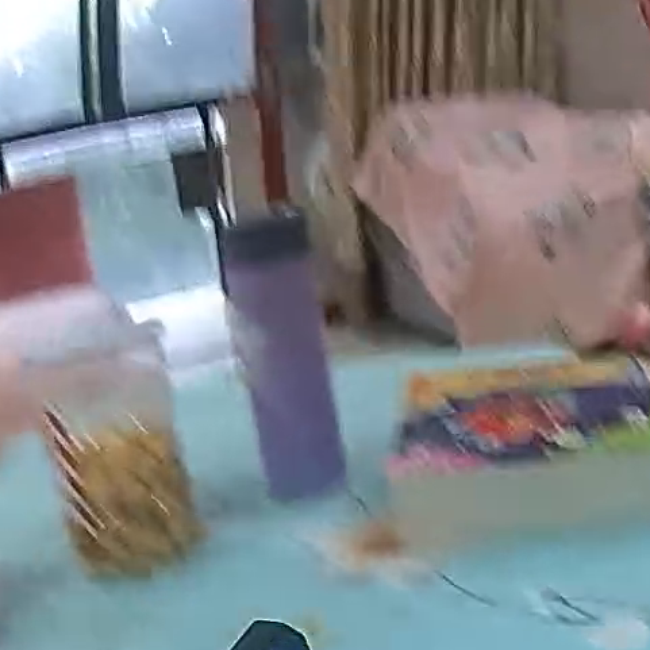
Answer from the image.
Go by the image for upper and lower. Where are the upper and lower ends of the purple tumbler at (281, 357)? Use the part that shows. (261, 216) and (308, 496)
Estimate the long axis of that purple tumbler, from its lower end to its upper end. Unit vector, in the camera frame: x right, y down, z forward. x=-0.15, y=-0.95, z=-0.26
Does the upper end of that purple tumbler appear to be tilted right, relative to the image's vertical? no
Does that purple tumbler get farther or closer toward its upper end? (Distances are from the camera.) closer
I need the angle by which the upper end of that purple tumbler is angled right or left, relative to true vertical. 1 degree right
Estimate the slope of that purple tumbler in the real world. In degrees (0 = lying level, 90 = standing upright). 88 degrees
